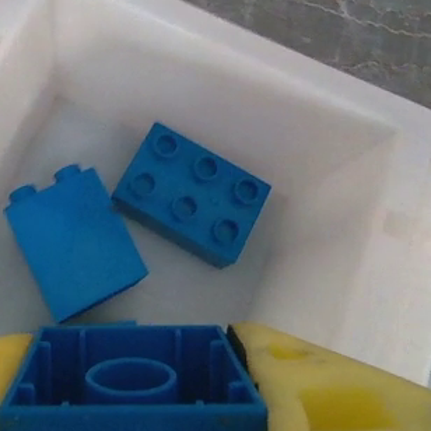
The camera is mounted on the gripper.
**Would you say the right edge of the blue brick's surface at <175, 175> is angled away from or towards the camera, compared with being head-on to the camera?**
Away.

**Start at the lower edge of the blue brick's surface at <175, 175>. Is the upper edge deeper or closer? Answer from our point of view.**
Deeper.

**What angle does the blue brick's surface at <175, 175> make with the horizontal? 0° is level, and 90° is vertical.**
4 deg.

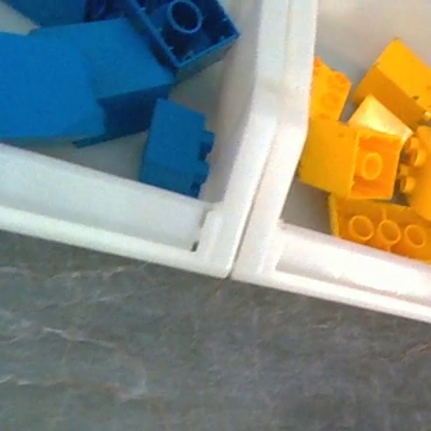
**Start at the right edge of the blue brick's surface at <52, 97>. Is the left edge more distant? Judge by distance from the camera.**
No.

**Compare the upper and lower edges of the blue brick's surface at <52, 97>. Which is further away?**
Upper.

